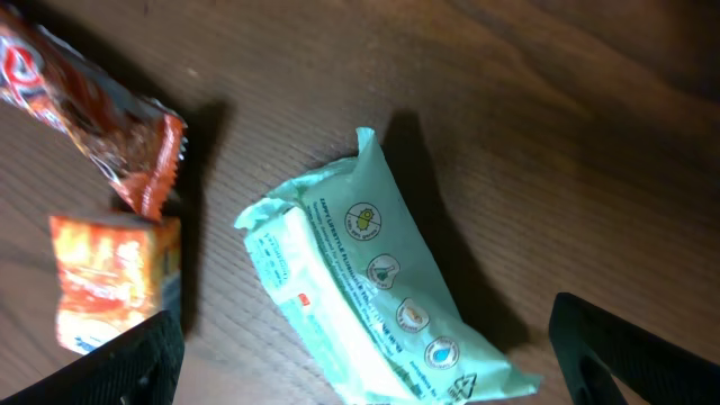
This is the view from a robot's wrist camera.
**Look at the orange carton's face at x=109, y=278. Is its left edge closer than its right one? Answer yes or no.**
no

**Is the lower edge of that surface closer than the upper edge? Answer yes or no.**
no

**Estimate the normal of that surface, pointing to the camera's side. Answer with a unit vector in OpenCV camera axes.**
x=-0.17, y=0.22, z=-0.96

